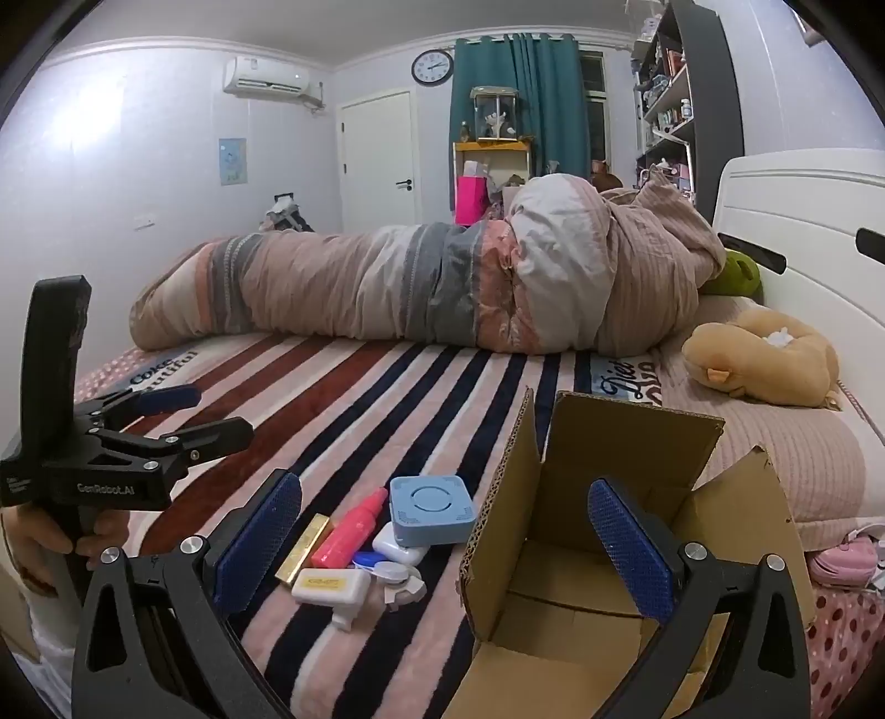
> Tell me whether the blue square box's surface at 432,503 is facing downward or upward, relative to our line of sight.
upward
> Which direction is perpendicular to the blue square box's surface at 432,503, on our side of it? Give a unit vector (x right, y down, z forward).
x=0.07, y=-0.96, z=-0.28
